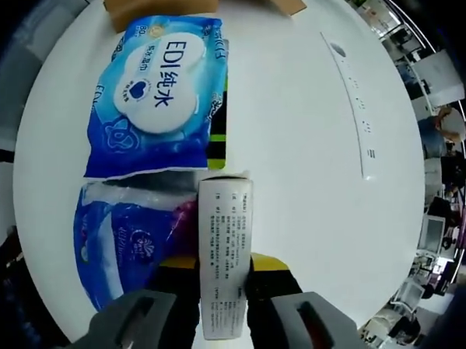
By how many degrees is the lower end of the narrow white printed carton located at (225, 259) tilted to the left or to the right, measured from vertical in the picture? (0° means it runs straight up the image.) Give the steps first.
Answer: Ends: lower (221, 340); upper (227, 174)
Result: to the left by 2 deg
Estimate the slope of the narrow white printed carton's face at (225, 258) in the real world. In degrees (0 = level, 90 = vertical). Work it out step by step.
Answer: Normal (right, down, forward): [0.16, -0.23, -0.96]
Up: [0.21, -0.06, -0.98]
Result: 10 deg
